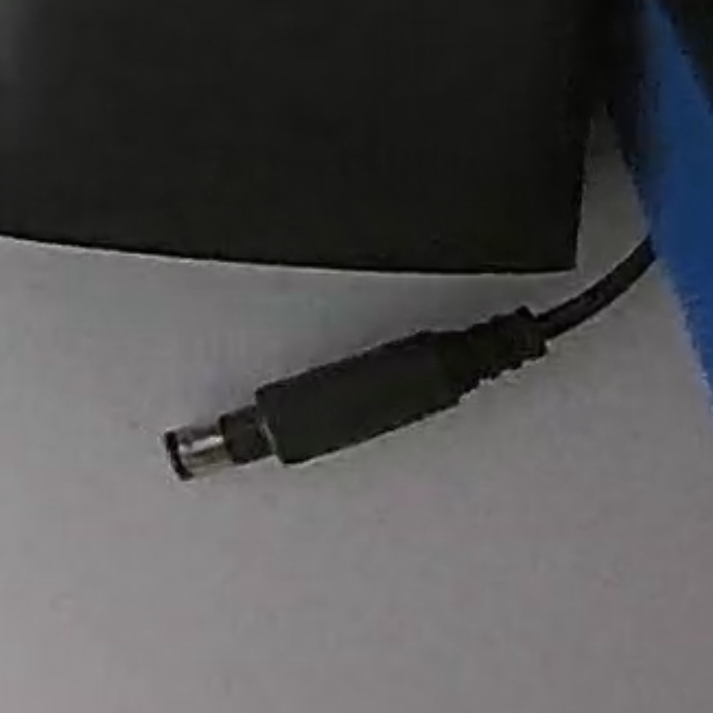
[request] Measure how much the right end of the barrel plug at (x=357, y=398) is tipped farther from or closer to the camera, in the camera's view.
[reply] Closer to the camera by 5°.
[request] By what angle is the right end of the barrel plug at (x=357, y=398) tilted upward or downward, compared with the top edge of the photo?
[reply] Upward by 20°.
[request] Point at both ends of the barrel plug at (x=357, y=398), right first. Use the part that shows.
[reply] (x=541, y=324) and (x=169, y=461)
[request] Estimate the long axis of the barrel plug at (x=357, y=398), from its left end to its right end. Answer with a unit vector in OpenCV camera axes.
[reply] [0.93, -0.36, -0.08]
